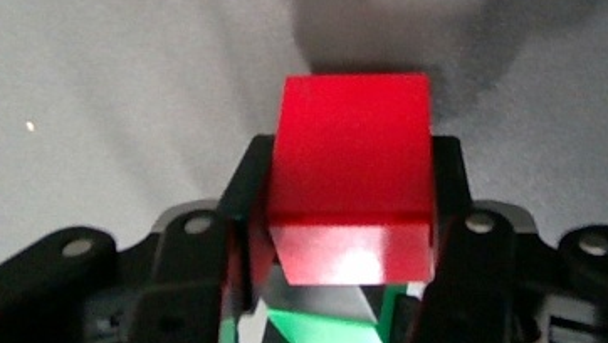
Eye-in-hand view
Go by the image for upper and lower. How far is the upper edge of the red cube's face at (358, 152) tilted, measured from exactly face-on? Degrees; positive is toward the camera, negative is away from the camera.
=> -33
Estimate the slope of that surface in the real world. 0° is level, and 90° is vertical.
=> 88 degrees
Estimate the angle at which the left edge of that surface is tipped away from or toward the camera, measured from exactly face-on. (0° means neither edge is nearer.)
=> 5 degrees away from the camera
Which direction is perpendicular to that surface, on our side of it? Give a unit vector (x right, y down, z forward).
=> x=-0.14, y=-0.52, z=-0.84
